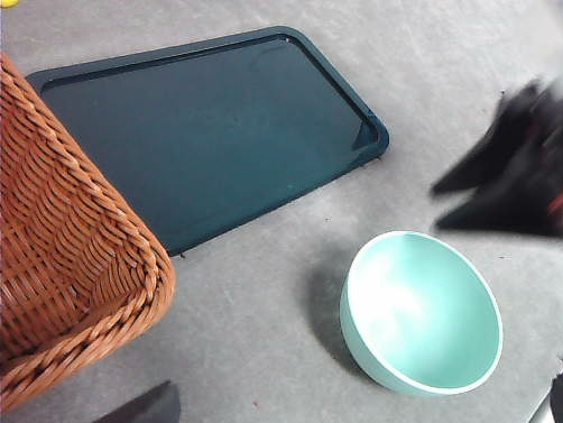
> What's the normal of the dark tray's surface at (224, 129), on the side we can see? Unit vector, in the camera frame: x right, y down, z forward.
(0.31, -0.57, -0.76)
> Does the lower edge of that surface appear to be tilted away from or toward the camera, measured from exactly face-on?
toward
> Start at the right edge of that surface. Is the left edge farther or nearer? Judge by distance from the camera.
nearer
